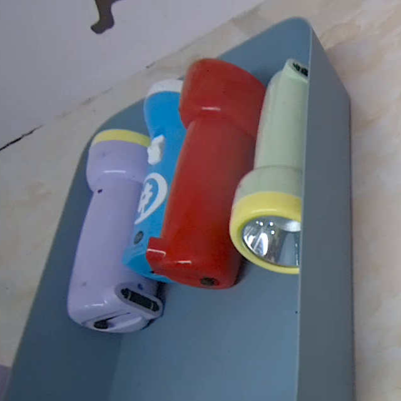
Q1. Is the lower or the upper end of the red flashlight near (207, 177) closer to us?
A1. lower

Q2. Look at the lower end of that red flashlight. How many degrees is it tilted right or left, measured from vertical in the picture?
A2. left by 11°

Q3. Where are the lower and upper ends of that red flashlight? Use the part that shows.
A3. (186, 285) and (229, 62)

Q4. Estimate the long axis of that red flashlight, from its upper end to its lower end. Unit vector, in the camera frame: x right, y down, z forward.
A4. (-0.23, 0.88, -0.40)

